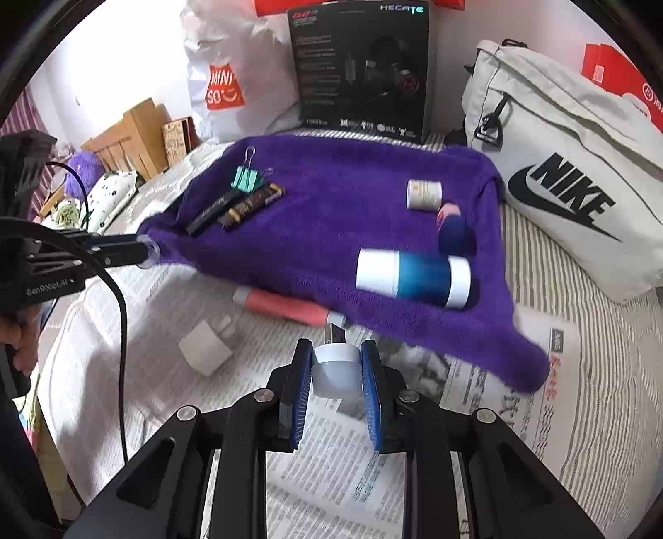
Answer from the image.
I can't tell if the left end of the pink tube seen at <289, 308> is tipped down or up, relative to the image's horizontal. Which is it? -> up
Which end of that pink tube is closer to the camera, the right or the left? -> right
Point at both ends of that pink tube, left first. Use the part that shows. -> <233, 294> and <344, 321>
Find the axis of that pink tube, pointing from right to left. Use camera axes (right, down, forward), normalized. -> [-0.96, -0.17, 0.23]
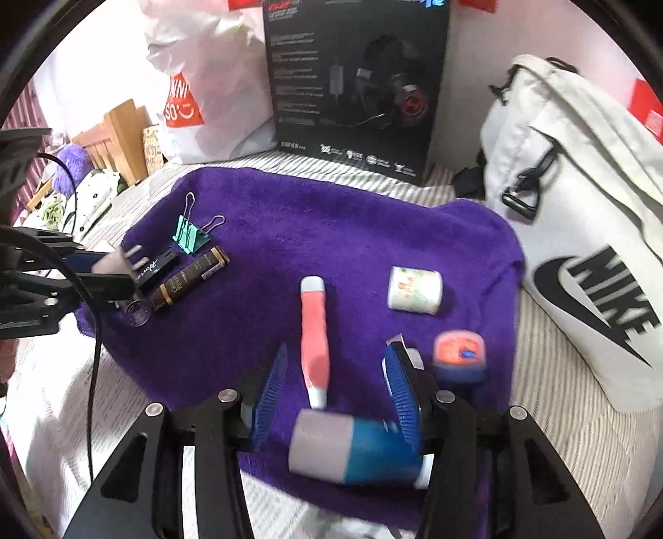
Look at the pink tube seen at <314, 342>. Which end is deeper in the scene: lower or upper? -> upper
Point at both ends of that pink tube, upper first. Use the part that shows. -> <311, 276> and <319, 409>
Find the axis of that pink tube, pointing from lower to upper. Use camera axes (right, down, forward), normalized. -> [-0.08, -0.80, 0.60]
